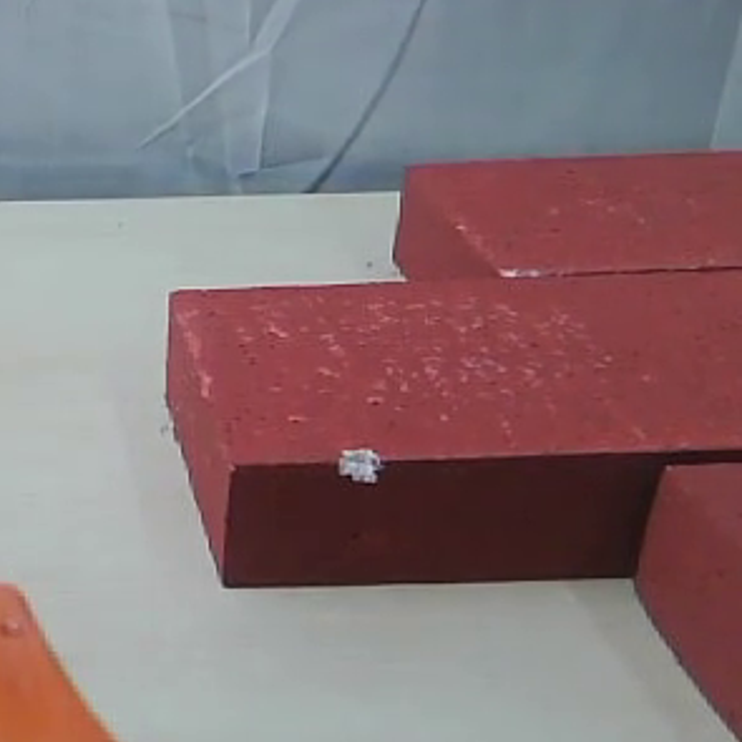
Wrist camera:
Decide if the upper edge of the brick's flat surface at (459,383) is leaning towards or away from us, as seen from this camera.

Away

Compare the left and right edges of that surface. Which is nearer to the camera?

Left

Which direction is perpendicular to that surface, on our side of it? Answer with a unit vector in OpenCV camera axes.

[0.12, -0.86, -0.50]

